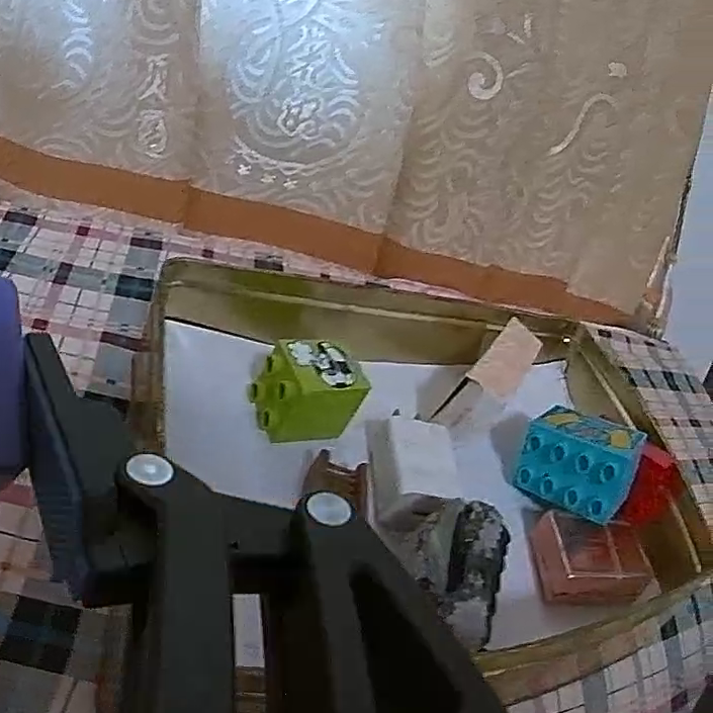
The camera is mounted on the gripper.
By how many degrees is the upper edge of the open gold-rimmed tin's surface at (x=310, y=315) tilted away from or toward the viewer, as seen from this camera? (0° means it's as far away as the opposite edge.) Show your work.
Normal (right, down, forward): x=0.39, y=0.46, z=-0.80
Result: 25 deg toward the viewer
